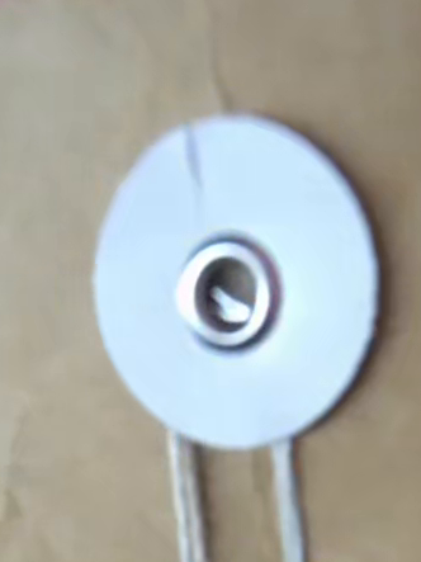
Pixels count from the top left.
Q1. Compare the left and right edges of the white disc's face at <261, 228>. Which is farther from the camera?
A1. The left edge

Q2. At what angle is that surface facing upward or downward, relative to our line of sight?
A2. 3 degrees downward

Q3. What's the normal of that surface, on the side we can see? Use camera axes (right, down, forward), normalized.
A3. (-0.32, 0.11, -0.94)

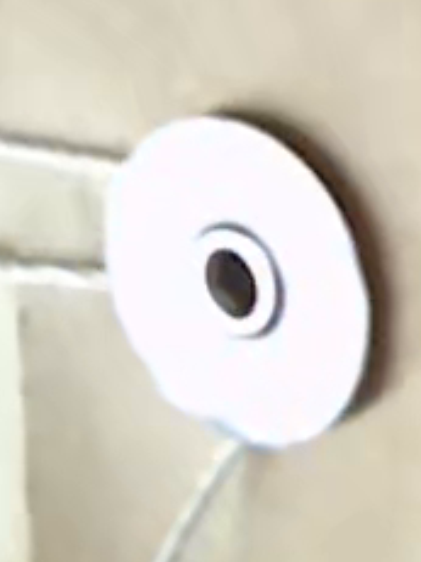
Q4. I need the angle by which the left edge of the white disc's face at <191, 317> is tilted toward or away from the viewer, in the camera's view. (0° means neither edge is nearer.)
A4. 53 degrees away from the viewer

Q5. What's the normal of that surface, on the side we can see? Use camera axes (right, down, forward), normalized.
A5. (-0.77, 0.23, -0.60)

